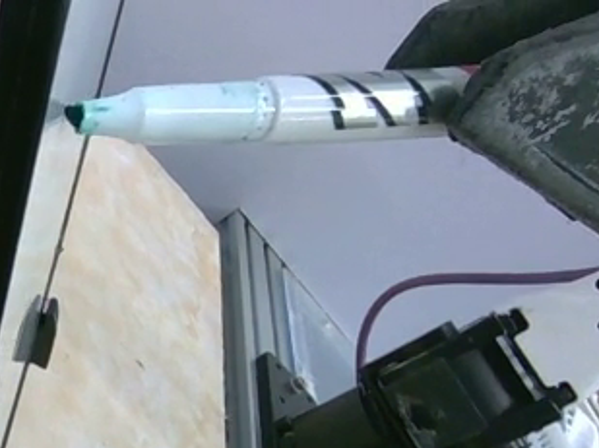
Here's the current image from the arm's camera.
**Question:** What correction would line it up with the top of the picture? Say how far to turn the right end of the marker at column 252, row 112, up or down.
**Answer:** Turn it down by 3 degrees

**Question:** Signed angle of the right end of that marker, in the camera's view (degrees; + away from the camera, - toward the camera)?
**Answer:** 30

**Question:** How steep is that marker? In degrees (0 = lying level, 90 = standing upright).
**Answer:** 37 degrees

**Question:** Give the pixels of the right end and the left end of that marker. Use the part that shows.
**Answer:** column 466, row 102 and column 66, row 121

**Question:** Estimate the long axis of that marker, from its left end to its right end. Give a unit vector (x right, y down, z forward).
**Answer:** [0.85, -0.01, 0.53]

